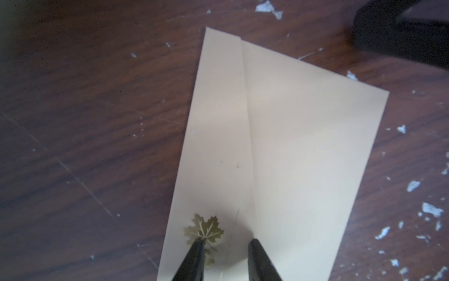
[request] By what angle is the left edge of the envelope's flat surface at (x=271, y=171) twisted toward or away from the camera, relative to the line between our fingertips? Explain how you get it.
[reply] Normal (right, down, forward): (0.08, 0.09, -0.99)
Line between the fingertips: (1.00, 0.00, 0.00)
Result: toward the camera by 4 deg
